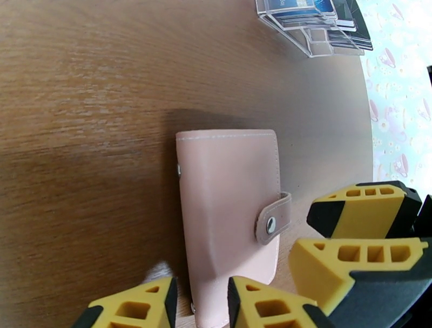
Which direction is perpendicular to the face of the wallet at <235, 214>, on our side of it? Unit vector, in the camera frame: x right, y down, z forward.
x=0.68, y=0.05, z=-0.73
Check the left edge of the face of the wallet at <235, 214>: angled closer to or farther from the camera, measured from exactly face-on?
Closer.
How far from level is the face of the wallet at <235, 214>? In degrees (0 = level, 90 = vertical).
3°.
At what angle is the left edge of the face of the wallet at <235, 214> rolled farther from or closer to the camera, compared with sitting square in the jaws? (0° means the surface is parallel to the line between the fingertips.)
40° closer.
